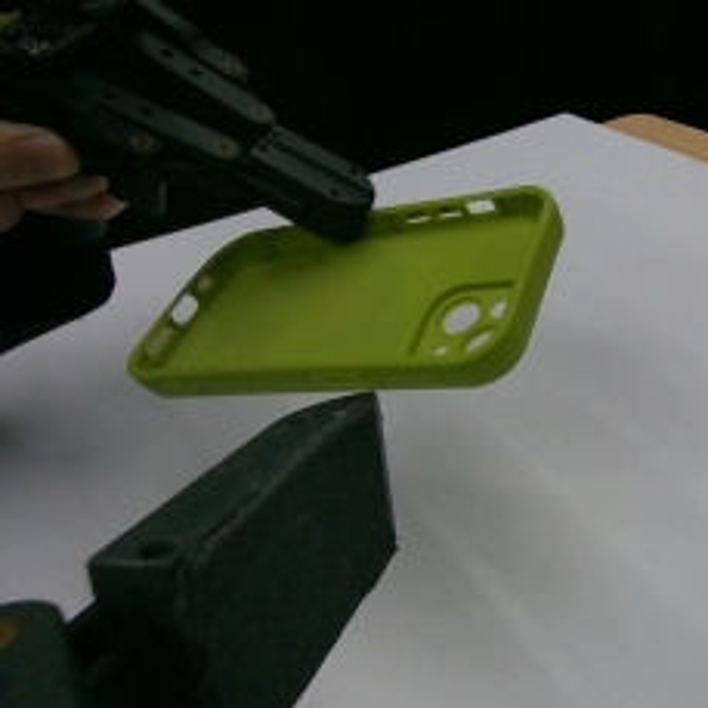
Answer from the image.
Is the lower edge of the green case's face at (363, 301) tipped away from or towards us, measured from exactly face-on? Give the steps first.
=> Normal (right, down, forward): x=-0.54, y=-0.62, z=-0.57
Result: towards
